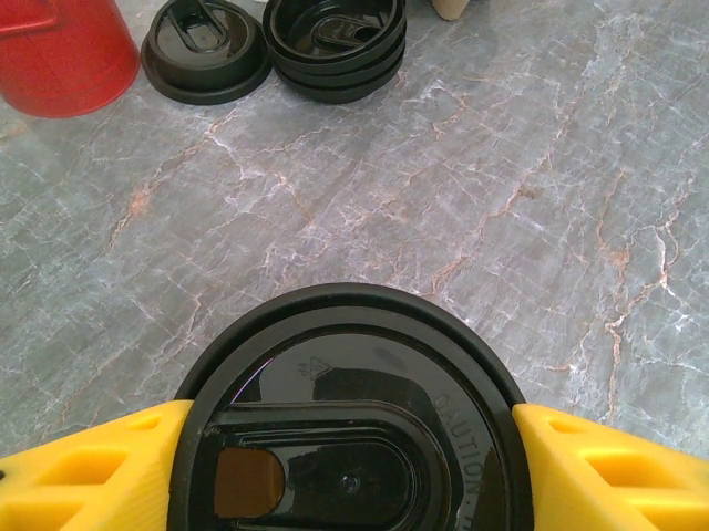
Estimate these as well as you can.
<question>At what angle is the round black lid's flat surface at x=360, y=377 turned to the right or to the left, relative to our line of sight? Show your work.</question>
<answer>Normal (right, down, forward): (0.02, -0.33, -0.95)
Result: 2° right.</answer>
